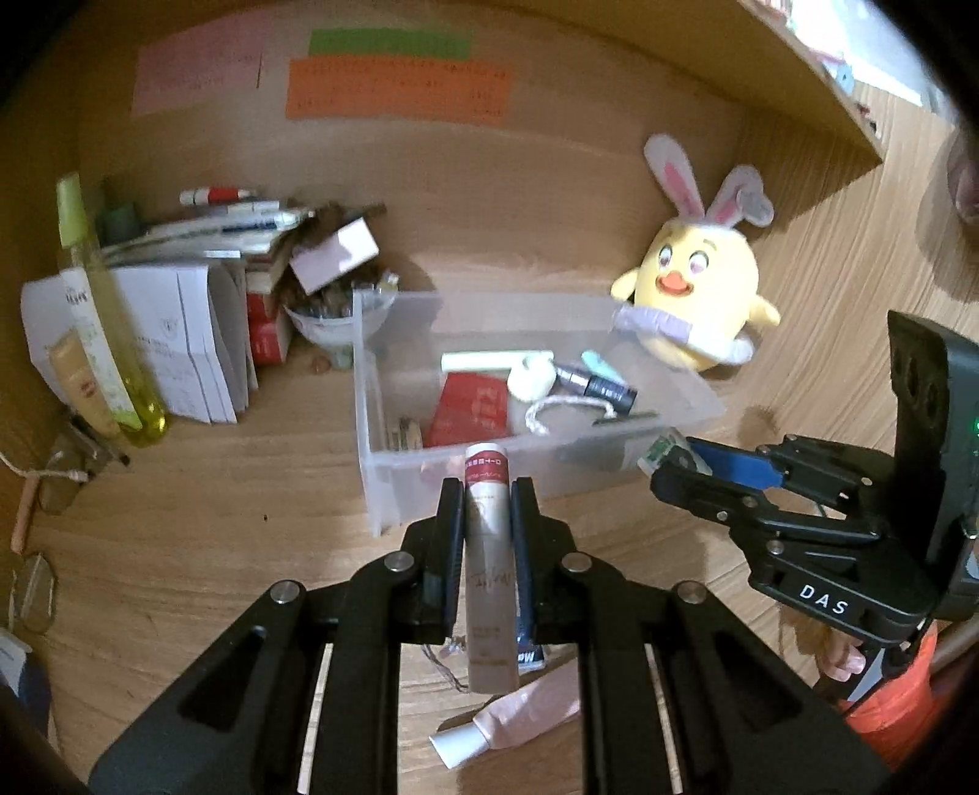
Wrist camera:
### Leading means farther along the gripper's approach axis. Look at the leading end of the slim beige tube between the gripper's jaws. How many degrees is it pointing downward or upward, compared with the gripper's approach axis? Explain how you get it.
Ends: upper (488, 443); lower (494, 695)
Axis, lower to upper (right, down, forward): x=-0.02, y=-0.85, z=0.52
Fingers: x=-0.01, y=-0.27, z=0.96
Result: 43 degrees up.

